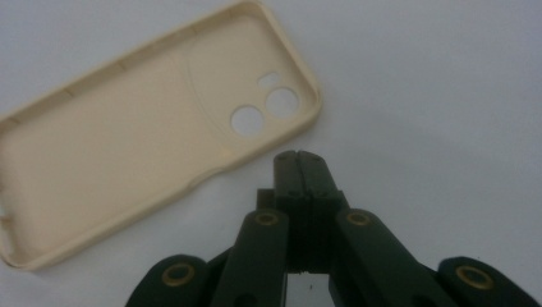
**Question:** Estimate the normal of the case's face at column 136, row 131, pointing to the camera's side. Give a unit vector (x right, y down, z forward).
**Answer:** [-0.05, -0.22, -0.97]

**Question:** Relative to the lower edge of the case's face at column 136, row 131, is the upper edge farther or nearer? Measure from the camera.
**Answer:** Farther.

